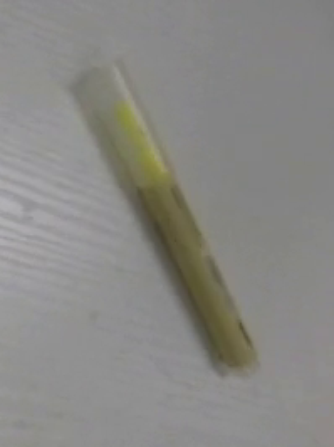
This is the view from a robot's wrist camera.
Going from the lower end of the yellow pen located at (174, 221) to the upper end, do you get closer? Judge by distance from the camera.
yes
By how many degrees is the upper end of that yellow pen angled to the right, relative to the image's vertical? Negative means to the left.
-26
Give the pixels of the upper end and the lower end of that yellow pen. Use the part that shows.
(98, 66) and (245, 370)
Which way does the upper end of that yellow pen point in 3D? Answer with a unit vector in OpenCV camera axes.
(-0.44, -0.86, -0.27)
